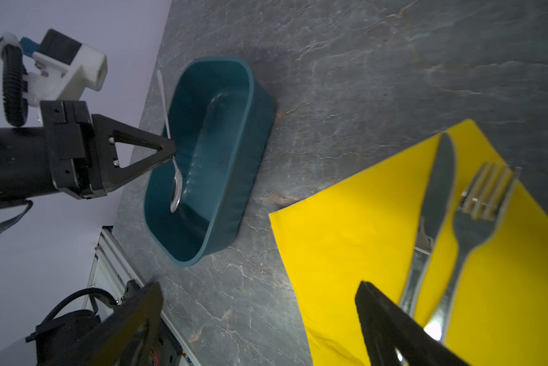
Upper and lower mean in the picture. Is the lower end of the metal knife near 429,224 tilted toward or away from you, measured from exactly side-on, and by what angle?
0°
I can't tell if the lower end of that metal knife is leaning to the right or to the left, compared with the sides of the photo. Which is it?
to the left
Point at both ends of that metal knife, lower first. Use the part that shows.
407,314 and 452,133
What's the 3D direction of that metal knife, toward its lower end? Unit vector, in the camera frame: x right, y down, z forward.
(-0.26, 0.97, 0.01)
